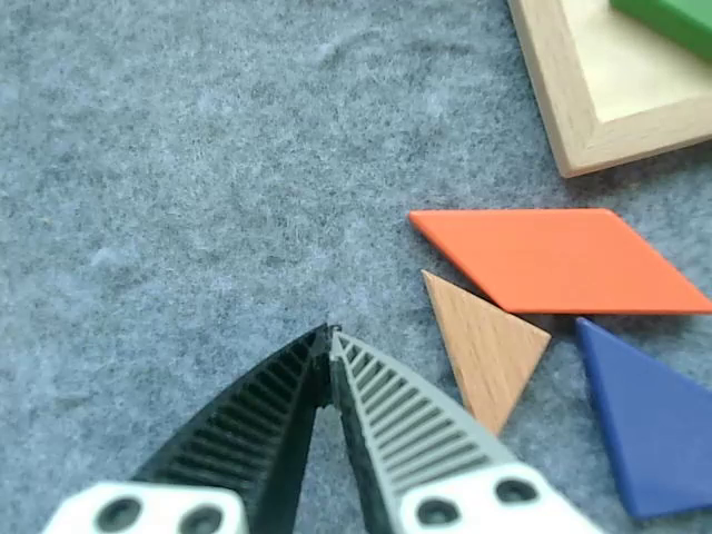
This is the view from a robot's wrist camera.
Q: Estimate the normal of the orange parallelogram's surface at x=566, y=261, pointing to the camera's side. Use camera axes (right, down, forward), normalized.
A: (-0.12, -0.09, -0.99)
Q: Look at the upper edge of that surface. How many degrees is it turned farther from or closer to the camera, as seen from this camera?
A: farther by 6°
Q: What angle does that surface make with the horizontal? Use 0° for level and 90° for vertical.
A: 1°
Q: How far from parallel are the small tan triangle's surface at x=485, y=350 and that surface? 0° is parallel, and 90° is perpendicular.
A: 0°
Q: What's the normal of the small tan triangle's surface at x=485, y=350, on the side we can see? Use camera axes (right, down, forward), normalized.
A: (-0.11, -0.08, -0.99)
